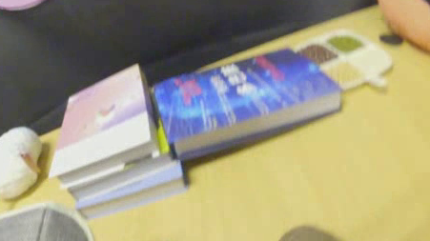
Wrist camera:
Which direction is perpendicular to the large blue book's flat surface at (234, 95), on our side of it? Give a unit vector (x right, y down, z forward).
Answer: [-0.17, -0.78, -0.60]
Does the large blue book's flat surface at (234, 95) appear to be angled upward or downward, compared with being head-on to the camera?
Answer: Up
